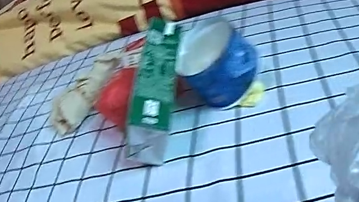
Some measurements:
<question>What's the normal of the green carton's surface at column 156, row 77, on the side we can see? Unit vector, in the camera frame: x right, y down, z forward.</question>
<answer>[0.24, -0.63, -0.74]</answer>
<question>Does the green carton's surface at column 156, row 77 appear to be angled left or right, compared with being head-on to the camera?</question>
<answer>Right.</answer>
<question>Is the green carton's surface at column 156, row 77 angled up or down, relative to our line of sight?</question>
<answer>Up.</answer>
